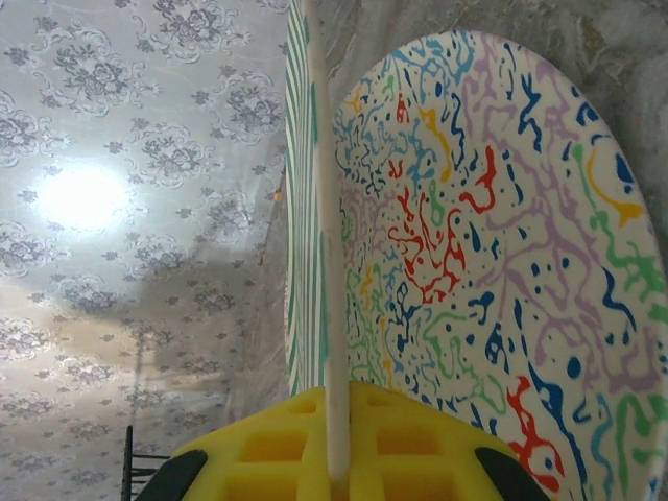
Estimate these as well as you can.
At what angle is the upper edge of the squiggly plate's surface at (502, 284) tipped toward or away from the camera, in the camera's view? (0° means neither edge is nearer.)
away by 1°
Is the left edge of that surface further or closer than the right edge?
further
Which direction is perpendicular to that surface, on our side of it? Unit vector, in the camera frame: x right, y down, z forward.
[-0.89, -0.06, -0.44]
